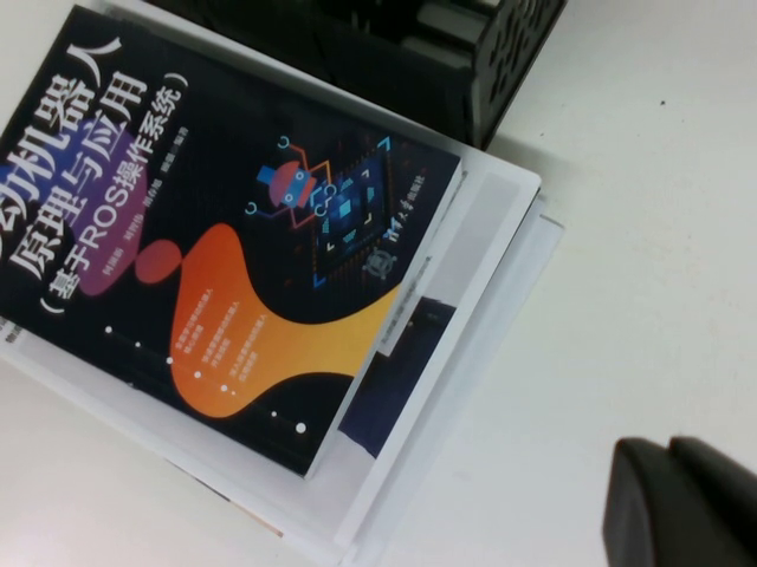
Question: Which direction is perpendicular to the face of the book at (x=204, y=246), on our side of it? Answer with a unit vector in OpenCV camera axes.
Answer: (-0.14, -0.25, -0.96)

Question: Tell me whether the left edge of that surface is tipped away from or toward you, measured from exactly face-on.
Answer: Away

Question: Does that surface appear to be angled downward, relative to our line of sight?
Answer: Nope

